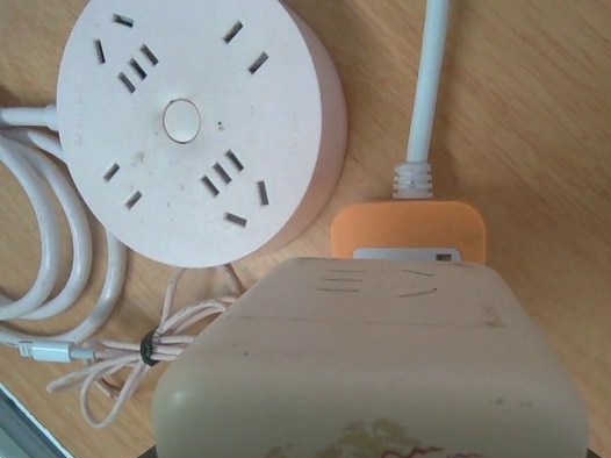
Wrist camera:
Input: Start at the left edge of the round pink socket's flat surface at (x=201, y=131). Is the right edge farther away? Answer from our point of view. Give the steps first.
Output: Normal (right, down, forward): (-0.35, 0.09, -0.93)
Result: No.
